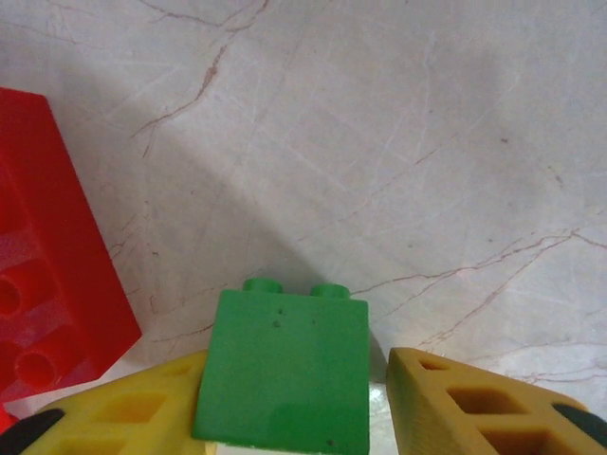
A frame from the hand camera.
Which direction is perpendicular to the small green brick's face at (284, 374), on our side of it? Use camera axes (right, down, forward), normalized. x=-0.01, y=-0.41, z=-0.91
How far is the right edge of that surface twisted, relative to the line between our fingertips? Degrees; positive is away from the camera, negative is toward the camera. 0
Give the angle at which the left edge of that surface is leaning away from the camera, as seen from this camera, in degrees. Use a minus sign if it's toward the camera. 3
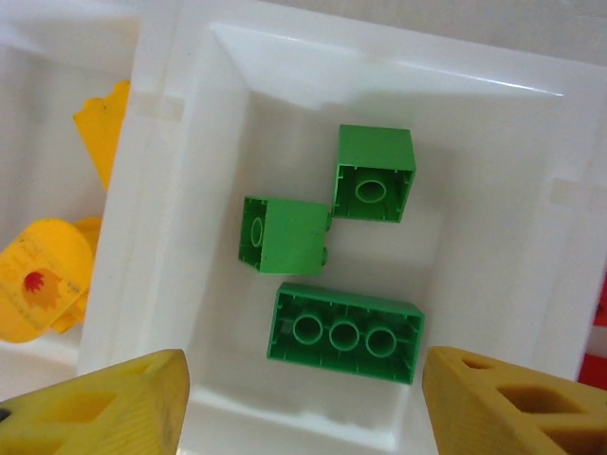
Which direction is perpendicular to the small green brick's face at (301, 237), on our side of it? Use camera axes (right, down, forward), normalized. x=0.51, y=0.14, z=-0.85
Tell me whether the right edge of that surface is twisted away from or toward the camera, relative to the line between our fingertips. Away.
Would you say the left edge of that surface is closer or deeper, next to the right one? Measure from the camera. Closer.
